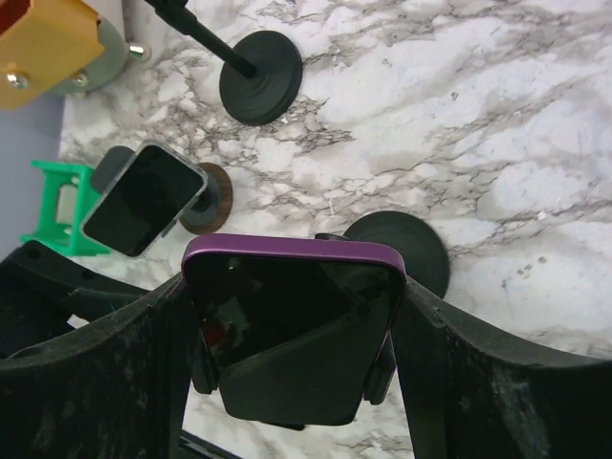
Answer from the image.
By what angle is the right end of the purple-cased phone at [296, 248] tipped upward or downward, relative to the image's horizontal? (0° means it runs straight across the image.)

4 degrees downward.

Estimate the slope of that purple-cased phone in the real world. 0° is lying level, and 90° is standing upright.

32 degrees.

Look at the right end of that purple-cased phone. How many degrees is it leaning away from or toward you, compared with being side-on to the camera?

3 degrees away from me.

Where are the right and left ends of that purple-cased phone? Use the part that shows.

[406, 256] and [183, 240]

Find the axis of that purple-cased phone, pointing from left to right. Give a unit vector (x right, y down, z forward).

x=0.99, y=0.07, z=0.08

